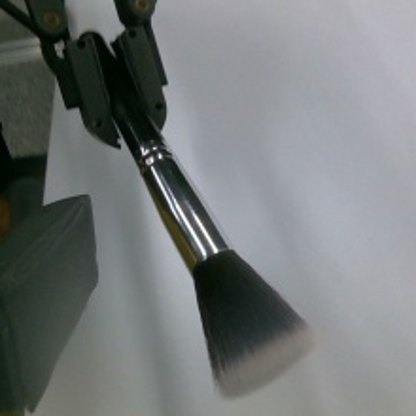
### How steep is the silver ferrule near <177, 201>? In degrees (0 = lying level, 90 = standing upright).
4°

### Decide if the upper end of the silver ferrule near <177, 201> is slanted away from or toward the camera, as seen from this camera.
away from the camera

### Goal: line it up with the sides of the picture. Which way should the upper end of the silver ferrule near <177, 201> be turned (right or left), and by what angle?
turn it right by 28°

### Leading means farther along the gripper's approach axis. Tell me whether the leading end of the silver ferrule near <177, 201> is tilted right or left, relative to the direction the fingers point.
left

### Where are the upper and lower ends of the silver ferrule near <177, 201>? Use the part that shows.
<145, 142> and <208, 260>

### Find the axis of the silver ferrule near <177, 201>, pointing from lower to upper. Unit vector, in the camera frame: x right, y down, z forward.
[-0.43, -0.74, 0.53]

